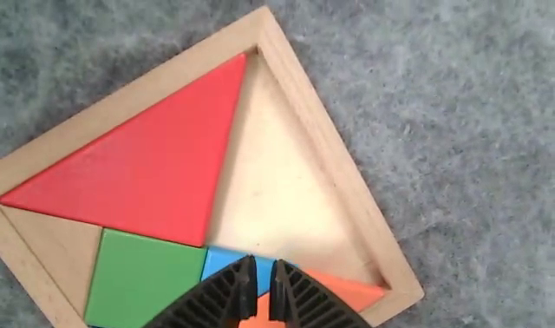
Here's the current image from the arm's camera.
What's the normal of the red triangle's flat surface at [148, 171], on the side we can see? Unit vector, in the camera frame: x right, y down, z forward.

(0.09, 0.01, -1.00)

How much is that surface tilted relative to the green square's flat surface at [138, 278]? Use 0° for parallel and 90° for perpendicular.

0°

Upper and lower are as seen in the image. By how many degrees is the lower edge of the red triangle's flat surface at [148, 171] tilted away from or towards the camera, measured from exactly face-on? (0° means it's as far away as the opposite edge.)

2° away

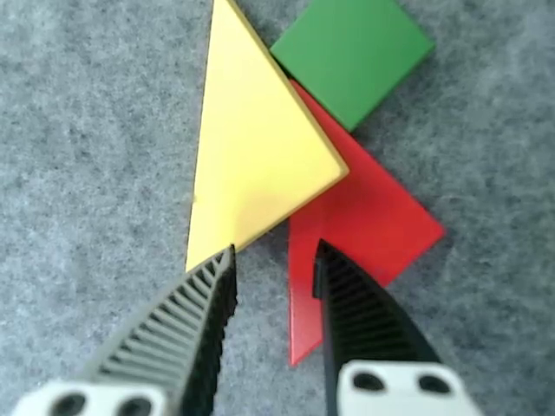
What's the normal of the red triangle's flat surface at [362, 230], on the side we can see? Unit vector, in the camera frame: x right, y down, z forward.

(-0.13, 0.16, -0.98)

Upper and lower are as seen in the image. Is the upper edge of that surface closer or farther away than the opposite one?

Closer

